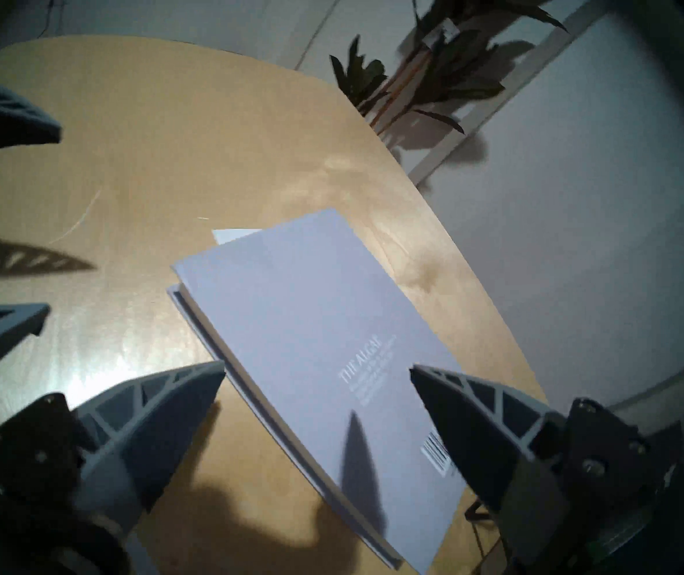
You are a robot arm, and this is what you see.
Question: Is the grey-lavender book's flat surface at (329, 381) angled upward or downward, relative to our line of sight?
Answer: up

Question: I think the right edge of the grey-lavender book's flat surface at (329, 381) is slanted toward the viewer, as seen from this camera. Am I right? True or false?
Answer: false

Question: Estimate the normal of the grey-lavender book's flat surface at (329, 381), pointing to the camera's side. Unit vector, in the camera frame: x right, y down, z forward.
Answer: x=0.56, y=-0.48, z=-0.68

